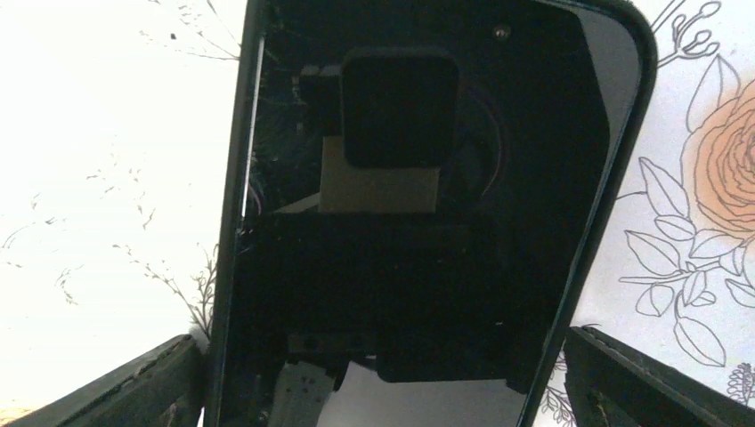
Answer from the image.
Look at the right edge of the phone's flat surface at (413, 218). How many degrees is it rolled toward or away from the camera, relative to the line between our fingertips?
4 degrees away.
